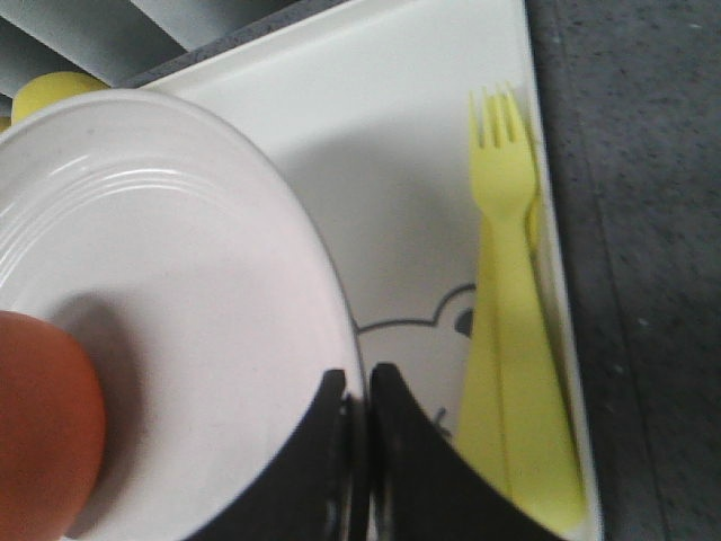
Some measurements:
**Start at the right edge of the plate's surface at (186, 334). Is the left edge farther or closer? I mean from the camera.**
Farther

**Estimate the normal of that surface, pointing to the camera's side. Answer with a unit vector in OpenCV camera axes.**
x=-0.37, y=-0.12, z=-0.92

